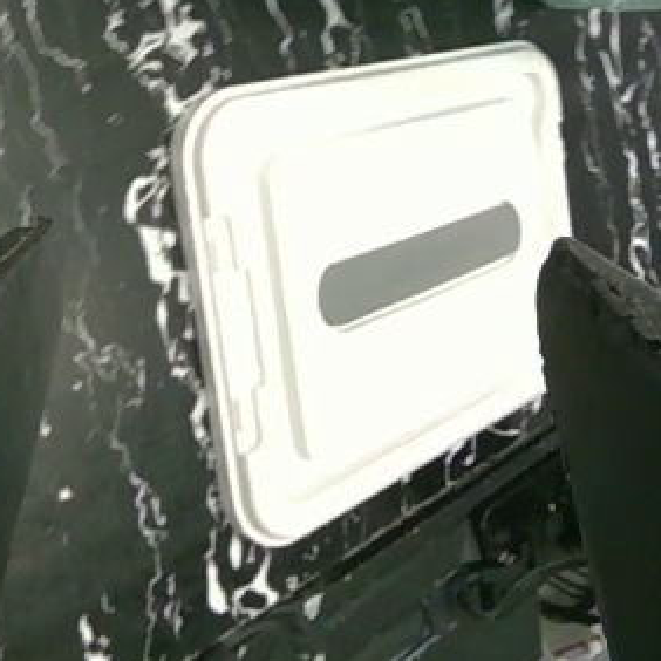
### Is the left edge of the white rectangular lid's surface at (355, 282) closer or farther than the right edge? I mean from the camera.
closer

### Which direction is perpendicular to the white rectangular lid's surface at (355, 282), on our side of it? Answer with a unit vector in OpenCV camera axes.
[0.69, 0.10, -0.71]

